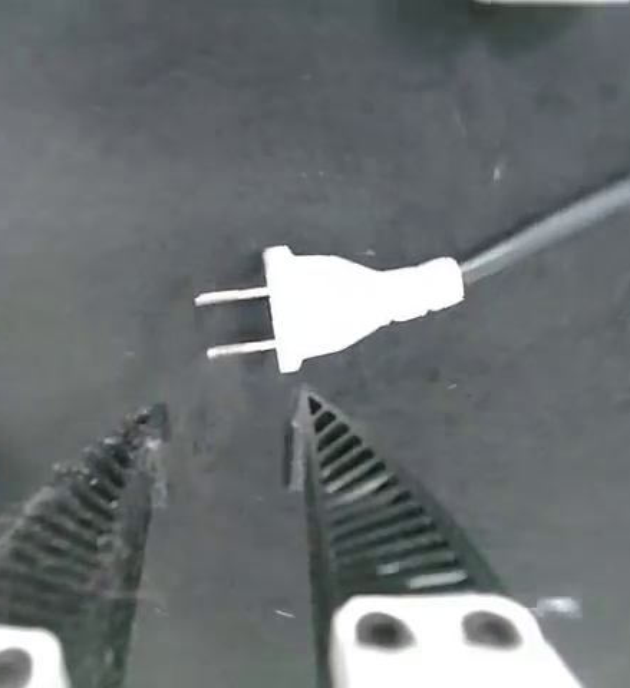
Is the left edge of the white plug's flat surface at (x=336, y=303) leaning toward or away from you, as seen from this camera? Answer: Toward me
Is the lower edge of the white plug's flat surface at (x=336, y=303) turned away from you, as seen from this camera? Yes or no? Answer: Yes
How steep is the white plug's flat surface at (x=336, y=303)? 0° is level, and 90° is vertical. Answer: 8 degrees
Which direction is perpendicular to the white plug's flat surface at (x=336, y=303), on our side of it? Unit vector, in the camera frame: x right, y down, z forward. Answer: (0.27, 0.36, -0.89)
